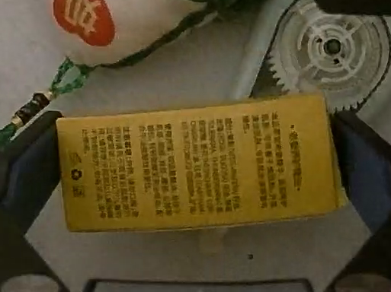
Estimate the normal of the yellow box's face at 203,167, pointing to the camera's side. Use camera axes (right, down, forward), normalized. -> (-0.03, -0.16, -0.99)
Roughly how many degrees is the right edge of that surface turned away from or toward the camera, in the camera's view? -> 1 deg toward
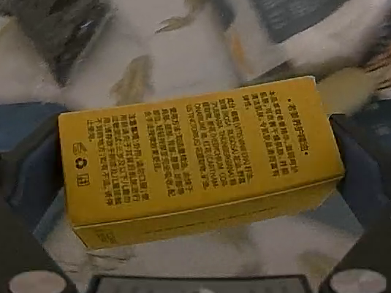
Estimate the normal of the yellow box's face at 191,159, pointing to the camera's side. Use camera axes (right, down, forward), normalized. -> (0.02, -0.37, -0.93)
